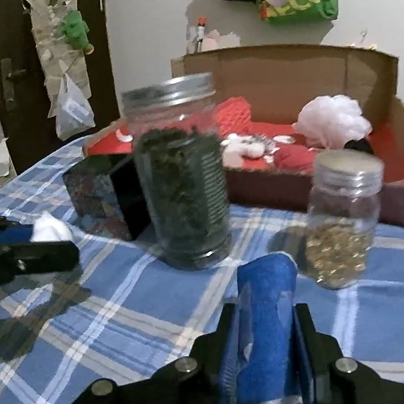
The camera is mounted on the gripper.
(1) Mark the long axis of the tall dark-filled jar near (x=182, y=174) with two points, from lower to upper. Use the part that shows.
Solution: (x=204, y=268) and (x=165, y=80)
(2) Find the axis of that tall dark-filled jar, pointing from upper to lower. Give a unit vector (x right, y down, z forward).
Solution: x=0.18, y=0.86, z=0.48
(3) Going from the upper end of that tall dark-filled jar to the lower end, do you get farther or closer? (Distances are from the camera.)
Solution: Farther.
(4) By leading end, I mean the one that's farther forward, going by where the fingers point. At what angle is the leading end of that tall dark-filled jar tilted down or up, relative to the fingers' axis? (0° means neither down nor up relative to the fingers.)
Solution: 67 deg down.
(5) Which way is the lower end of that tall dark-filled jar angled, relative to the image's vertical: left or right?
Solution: Right.
